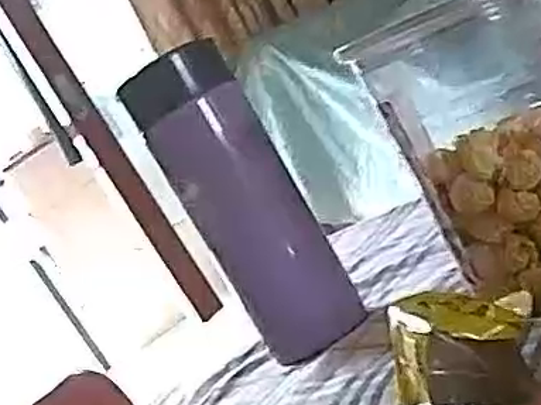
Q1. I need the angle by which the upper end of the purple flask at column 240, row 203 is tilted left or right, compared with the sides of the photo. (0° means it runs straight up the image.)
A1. Left by 30°.

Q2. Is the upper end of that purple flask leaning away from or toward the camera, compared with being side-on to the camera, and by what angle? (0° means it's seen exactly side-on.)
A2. Toward the camera by 1°.

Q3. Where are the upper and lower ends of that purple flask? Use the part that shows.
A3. column 155, row 57 and column 325, row 352

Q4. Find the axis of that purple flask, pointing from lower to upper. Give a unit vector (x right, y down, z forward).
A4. (-0.49, -0.87, -0.03)

